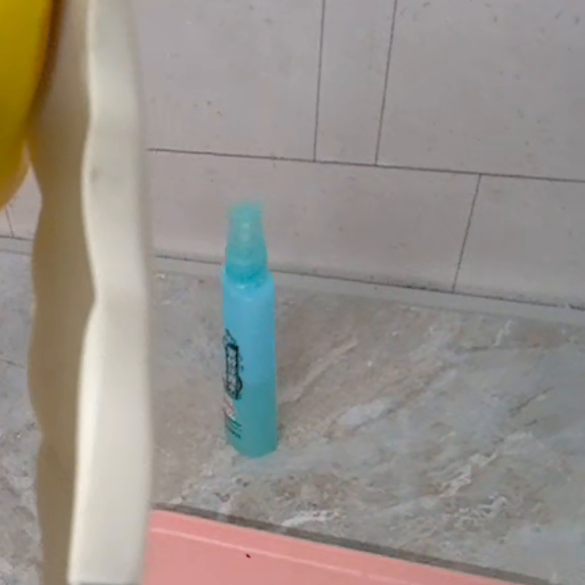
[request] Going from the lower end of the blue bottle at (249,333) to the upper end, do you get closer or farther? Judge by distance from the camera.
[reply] closer
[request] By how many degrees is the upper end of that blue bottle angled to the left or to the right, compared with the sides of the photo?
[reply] 2 degrees left
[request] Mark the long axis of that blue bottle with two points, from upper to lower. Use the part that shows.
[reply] (244,202) and (253,458)
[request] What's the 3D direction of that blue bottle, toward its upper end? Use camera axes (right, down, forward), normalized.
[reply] (-0.01, -0.73, -0.69)
